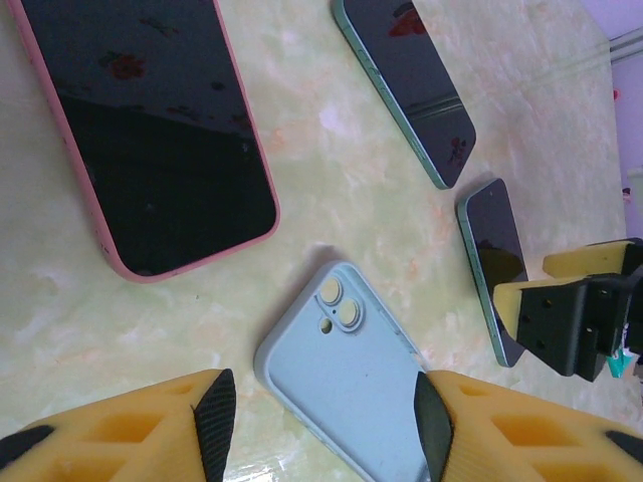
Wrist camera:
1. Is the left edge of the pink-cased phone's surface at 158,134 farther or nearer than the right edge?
Nearer
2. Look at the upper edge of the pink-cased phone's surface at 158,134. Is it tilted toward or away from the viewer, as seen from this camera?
Away from the viewer
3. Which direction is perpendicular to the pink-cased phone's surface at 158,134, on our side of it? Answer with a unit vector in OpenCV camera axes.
[0.64, -0.07, -0.76]
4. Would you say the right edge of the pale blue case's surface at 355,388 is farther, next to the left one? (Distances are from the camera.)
Yes
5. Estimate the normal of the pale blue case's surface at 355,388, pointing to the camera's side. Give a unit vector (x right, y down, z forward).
[0.65, -0.07, -0.76]
